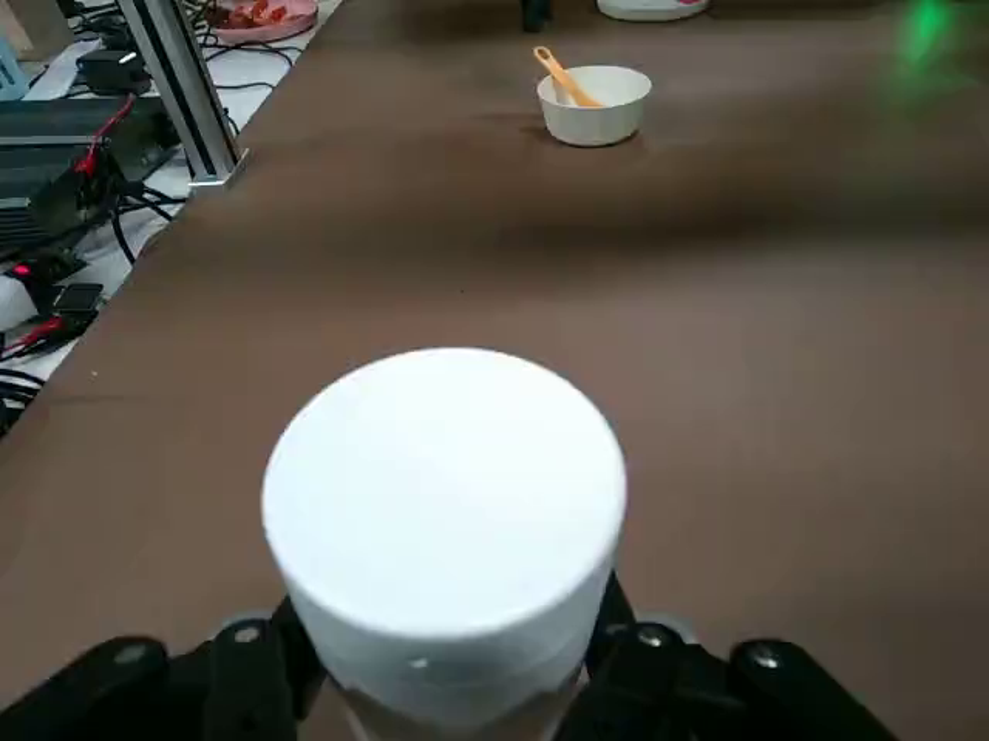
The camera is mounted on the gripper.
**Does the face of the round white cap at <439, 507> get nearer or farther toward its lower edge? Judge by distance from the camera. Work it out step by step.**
Normal (right, down, forward): (0.01, -0.69, -0.72)
Result: nearer

